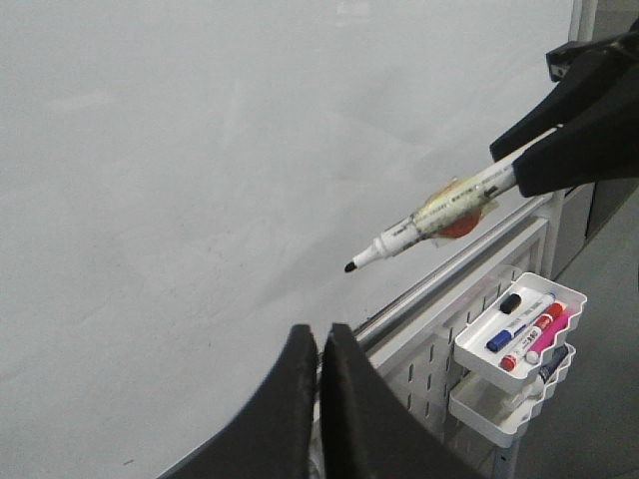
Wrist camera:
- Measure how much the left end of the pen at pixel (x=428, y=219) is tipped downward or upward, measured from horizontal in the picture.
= 32 deg downward
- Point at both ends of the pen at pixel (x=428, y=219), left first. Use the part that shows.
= (x=345, y=270) and (x=518, y=163)
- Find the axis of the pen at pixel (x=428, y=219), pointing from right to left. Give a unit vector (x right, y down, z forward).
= (-0.83, 0.53, 0.17)
